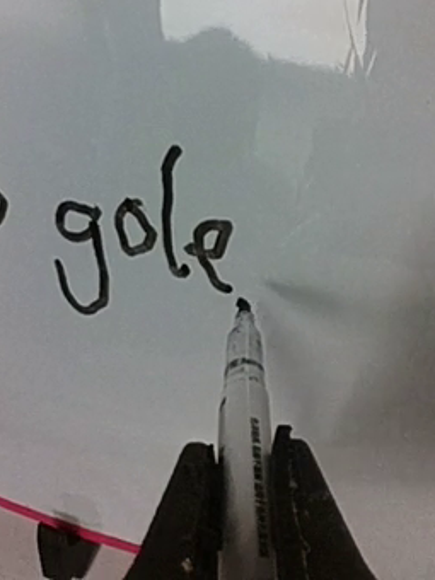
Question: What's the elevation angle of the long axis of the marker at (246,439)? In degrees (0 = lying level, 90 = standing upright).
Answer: 30 deg

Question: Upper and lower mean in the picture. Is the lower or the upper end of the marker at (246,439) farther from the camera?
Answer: Upper

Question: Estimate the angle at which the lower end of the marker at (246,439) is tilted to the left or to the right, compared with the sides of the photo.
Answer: 0 deg

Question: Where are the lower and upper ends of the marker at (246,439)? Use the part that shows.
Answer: (245,579) and (246,299)

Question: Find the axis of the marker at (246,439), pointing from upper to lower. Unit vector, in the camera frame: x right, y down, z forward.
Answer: [-0.05, 0.41, -0.91]

